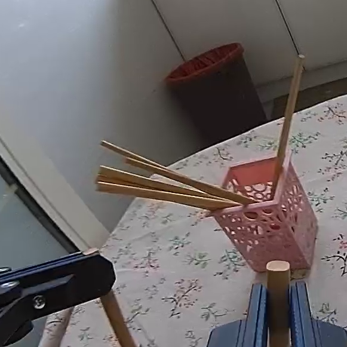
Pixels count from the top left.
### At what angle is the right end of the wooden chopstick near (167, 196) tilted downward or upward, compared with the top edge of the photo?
down by 9°

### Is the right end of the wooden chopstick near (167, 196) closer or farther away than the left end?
farther away

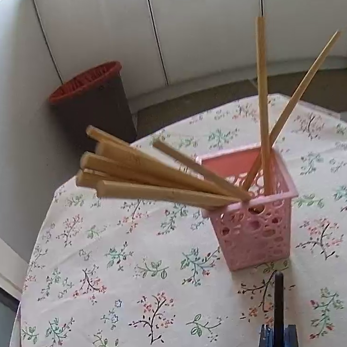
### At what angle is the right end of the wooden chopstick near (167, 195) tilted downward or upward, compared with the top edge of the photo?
down by 7°

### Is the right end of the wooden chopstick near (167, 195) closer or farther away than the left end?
farther away

